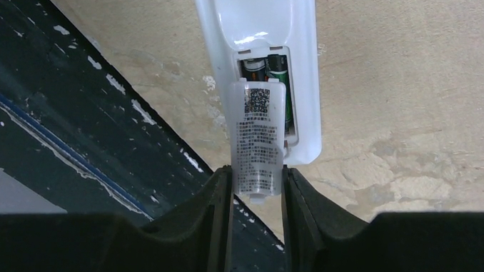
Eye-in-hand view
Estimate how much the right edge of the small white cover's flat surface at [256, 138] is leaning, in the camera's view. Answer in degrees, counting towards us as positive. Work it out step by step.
Normal (right, down, forward): [-0.12, 0.42, -0.90]
Result: 5
